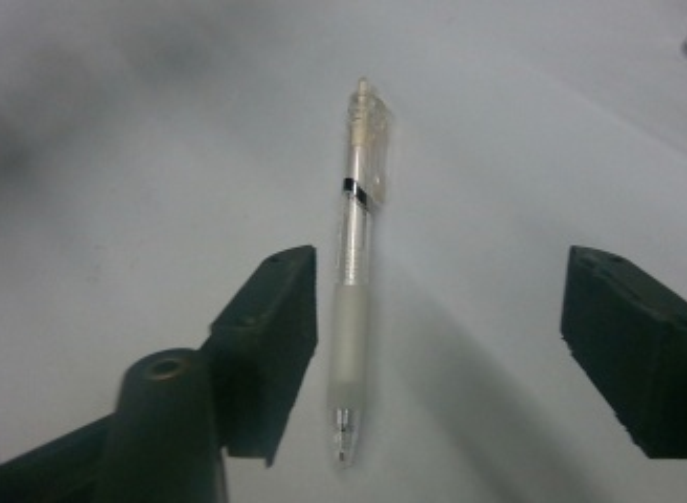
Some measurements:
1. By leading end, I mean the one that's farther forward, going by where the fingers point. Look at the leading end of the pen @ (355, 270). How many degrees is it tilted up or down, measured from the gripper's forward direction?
47° up
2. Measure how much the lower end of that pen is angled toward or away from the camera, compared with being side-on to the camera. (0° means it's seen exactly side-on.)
27° toward
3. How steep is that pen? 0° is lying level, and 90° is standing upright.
0°
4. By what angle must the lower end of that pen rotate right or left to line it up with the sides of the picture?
Turn it 5° right
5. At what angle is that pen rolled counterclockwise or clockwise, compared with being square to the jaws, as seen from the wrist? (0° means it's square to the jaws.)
3° clockwise
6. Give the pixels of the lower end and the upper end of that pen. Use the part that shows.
(339, 468) and (371, 79)
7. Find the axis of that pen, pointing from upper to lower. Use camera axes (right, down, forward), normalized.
(-0.09, 0.90, -0.42)
